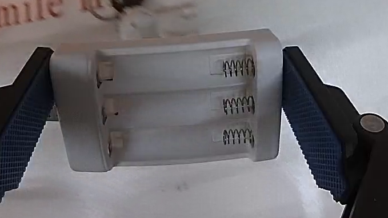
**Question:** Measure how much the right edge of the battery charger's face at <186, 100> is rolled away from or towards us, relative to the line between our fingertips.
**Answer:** 1° towards us

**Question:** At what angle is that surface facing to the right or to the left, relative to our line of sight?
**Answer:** 2° to the right

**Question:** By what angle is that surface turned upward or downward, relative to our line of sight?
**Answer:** 19° downward

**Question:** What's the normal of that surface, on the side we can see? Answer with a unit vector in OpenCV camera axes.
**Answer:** [0.06, 0.35, -0.94]

